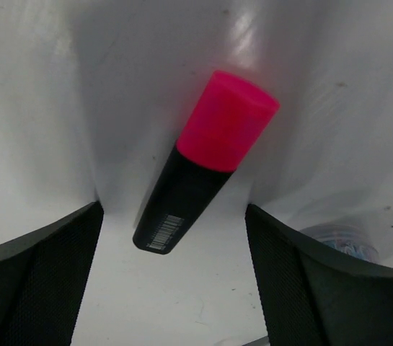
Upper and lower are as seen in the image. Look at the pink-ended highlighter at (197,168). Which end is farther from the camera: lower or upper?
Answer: The lower end
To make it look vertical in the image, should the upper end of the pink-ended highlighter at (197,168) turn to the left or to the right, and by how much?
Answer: Turn it to the left by 32 degrees
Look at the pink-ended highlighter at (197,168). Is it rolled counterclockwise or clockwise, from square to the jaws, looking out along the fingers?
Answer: Clockwise
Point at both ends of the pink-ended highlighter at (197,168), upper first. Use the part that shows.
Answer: (251,83) and (144,251)
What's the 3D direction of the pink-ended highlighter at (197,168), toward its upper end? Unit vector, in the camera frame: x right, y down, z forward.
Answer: x=0.43, y=-0.68, z=-0.60
